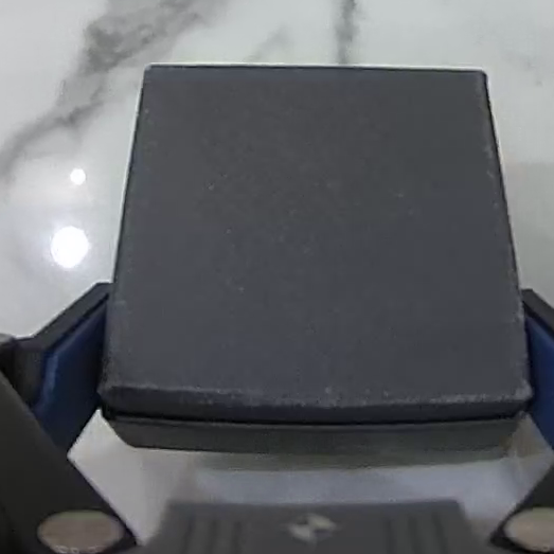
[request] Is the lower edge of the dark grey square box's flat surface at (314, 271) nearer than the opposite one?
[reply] yes
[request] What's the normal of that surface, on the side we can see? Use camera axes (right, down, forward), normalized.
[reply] (-0.03, -0.43, -0.90)
